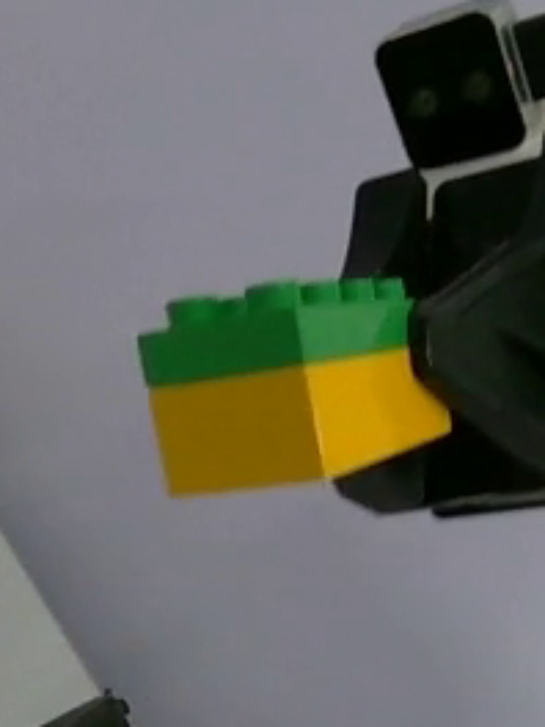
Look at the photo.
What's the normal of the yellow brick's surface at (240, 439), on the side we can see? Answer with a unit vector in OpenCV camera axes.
(-0.35, 0.06, -0.93)
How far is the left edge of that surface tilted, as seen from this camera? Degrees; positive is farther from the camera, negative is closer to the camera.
22
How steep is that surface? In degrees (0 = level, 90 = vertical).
81°
